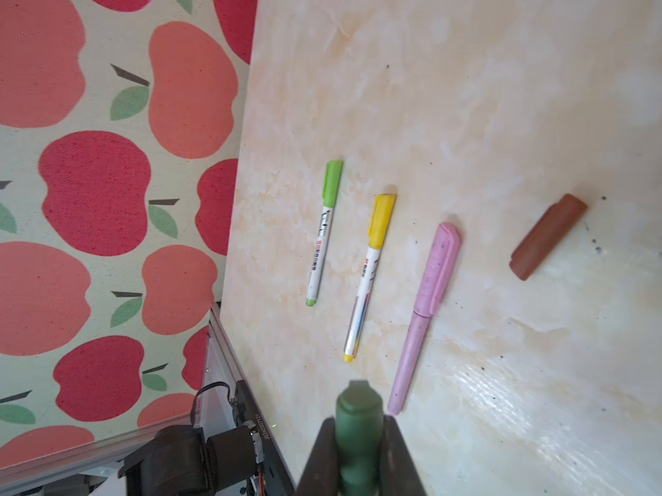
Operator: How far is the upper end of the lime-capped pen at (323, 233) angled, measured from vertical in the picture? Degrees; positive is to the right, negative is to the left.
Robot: 10
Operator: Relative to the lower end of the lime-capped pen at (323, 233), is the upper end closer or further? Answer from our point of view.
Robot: closer
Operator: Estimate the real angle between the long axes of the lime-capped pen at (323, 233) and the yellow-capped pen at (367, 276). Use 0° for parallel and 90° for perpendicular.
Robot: 2°
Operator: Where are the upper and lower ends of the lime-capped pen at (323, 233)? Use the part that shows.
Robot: (336, 159) and (310, 306)
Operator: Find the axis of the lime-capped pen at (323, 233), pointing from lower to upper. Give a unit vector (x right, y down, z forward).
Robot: (0.19, -0.95, -0.24)
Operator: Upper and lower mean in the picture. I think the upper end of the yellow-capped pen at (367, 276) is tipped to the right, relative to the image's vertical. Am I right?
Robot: yes
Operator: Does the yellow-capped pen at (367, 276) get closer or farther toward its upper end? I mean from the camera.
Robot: closer
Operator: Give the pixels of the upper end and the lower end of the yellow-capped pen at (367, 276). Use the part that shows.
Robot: (387, 192) and (347, 362)
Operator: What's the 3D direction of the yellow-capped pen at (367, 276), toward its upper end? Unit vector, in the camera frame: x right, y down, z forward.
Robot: (0.19, -0.94, -0.27)
